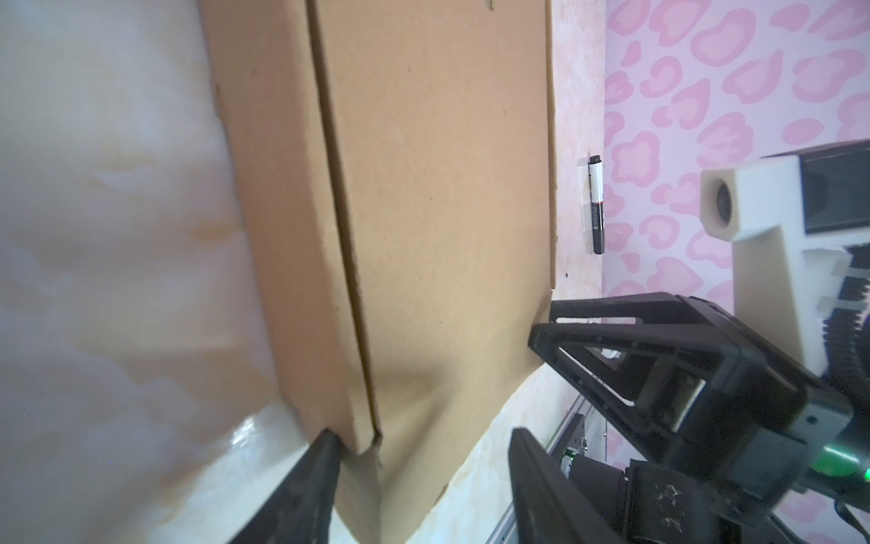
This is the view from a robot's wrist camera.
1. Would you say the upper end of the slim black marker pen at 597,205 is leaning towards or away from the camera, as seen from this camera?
towards
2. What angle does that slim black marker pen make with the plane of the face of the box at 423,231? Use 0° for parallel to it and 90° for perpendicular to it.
1°
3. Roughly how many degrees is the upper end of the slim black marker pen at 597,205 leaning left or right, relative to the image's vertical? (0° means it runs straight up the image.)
left by 2°
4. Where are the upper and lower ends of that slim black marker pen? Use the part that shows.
595,155 and 599,254
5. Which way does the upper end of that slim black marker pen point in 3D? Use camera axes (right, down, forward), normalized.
[-0.24, -0.90, -0.38]
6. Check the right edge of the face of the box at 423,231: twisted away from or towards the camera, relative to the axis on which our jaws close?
away
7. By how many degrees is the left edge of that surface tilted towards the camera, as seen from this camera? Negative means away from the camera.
49
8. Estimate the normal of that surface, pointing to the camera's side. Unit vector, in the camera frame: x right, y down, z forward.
[0.78, 0.07, -0.63]
